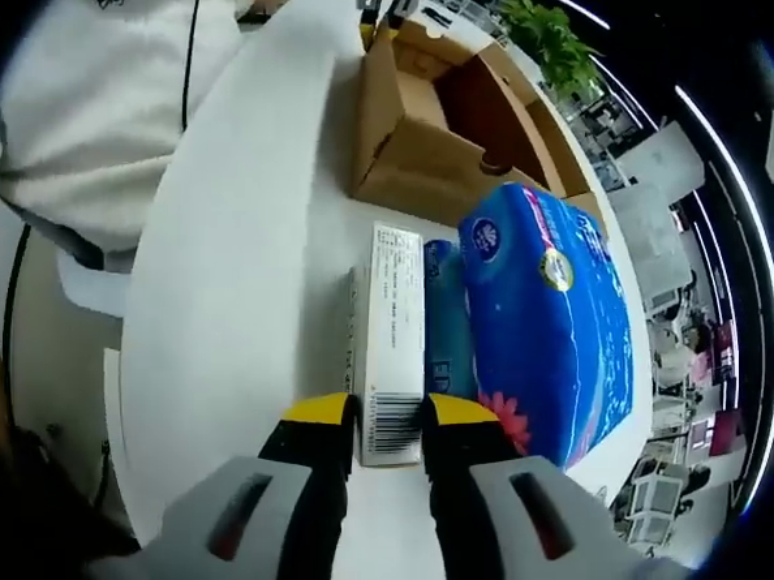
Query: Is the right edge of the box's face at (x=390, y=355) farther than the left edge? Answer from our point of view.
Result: Yep.
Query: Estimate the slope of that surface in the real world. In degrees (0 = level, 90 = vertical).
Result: 13°.
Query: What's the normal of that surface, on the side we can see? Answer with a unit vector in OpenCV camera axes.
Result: (0.24, -0.25, -0.94)
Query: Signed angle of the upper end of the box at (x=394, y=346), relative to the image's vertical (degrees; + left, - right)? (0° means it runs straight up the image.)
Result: -2
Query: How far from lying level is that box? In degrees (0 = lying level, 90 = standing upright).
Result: 3°.
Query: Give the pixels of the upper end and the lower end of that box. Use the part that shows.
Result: (x=398, y=224) and (x=388, y=467)
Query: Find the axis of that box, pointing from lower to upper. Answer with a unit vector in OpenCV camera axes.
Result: (0.04, -0.96, 0.27)
